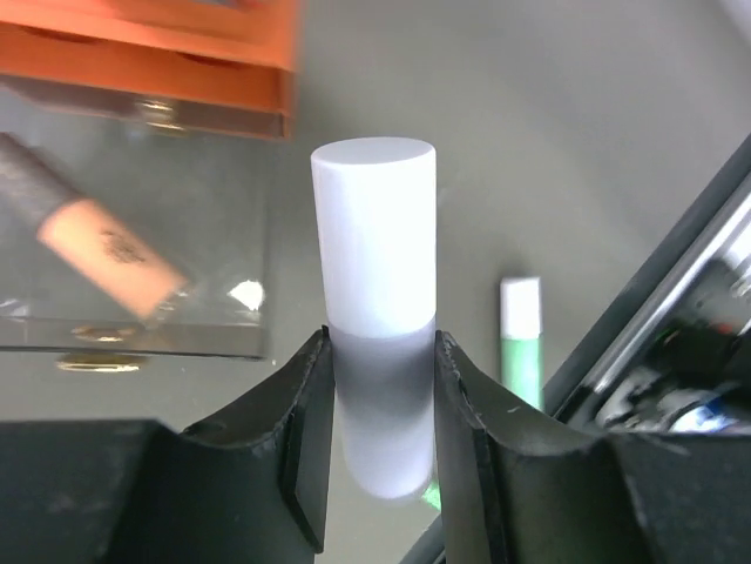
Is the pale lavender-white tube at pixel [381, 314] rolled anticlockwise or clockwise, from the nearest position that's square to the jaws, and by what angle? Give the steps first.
Ends: upper [371, 137]; lower [391, 499]
Axis, lower to upper (right, down, forward): x=-0.05, y=-0.90, z=-0.43
Fingers: x=0.02, y=-0.76, z=0.65
Result: Anticlockwise by 2°
